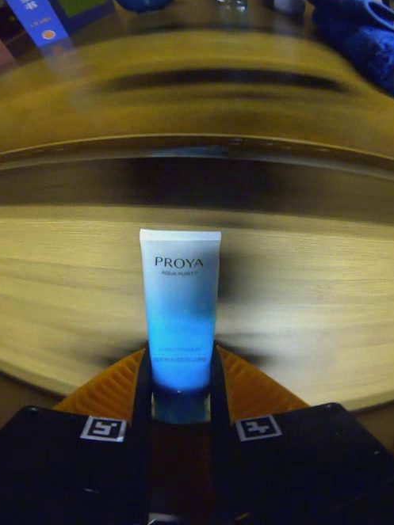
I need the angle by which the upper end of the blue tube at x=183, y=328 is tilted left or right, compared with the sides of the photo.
Right by 2°.
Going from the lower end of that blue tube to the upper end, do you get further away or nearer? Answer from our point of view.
Nearer.
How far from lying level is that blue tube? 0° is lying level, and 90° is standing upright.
18°.
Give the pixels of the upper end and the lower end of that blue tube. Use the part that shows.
x=185, y=229 and x=180, y=425
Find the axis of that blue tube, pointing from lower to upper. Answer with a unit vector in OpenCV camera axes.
x=0.03, y=-0.98, z=-0.19
